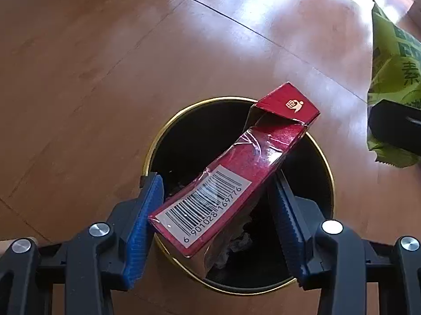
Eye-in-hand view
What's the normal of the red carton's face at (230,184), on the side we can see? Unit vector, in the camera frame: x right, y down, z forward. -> (-0.07, -0.57, -0.82)
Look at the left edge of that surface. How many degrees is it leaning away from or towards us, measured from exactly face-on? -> 1° away from us.
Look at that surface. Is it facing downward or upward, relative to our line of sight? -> Upward.
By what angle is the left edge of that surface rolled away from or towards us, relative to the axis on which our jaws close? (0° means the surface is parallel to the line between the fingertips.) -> 4° away from us.
